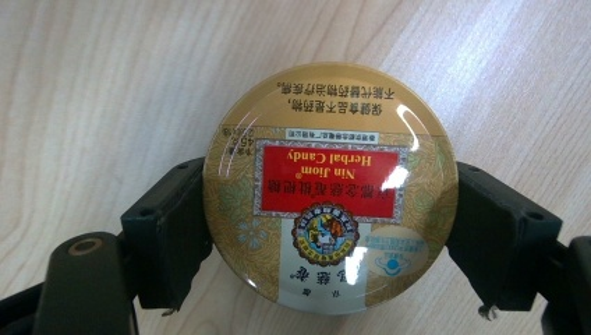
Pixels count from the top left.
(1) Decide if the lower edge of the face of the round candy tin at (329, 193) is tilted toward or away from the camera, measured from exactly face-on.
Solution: away
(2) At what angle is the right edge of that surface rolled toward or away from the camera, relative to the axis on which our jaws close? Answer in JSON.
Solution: {"direction": "toward", "degrees": 2}
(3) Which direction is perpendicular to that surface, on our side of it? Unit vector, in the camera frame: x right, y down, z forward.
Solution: [-0.03, 0.09, -0.99]
